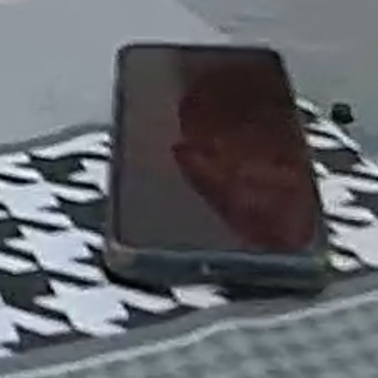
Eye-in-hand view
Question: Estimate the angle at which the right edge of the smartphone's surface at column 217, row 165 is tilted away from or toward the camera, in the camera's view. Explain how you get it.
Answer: Normal (right, down, forward): [0.04, -0.85, -0.52]
Result: 6° away from the camera

